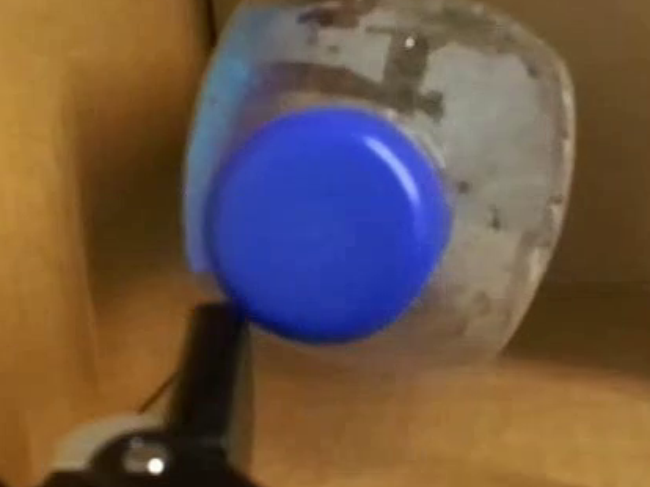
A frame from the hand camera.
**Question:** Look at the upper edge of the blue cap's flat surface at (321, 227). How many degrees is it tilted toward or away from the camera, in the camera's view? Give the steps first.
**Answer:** Normal (right, down, forward): x=-0.07, y=0.16, z=-0.98
Result: 8° toward

